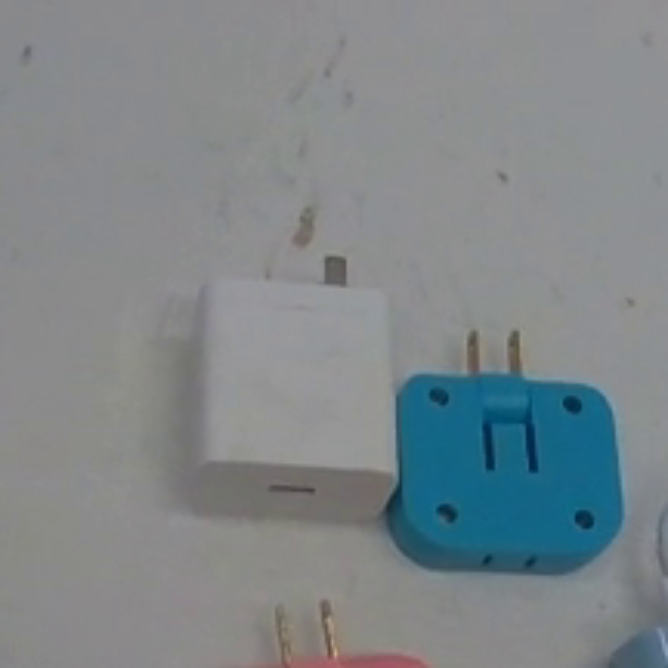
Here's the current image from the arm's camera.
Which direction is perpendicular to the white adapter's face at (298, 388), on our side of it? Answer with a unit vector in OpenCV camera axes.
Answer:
(0.21, -0.54, -0.81)
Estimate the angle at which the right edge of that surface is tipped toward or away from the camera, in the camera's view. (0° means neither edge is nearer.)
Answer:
12 deg away
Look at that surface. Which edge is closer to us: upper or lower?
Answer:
lower
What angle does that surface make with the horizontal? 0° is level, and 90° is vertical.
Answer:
1 deg
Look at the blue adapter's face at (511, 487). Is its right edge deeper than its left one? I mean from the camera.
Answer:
yes
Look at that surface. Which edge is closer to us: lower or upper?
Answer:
lower
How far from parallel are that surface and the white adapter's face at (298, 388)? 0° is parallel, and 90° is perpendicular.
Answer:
1 deg
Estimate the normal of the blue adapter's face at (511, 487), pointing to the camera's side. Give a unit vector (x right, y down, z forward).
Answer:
(0.20, -0.54, -0.82)
